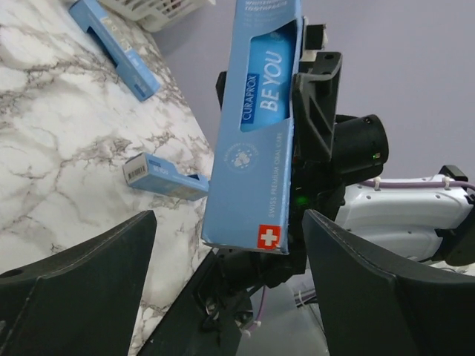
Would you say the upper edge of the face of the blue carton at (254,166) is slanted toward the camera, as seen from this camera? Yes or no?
No.
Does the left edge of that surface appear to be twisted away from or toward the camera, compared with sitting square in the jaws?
Away.
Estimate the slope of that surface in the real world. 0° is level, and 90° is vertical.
77 degrees.
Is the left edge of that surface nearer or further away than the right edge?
Further away.
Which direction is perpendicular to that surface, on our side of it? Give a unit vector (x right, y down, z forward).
(-0.22, -0.34, -0.91)
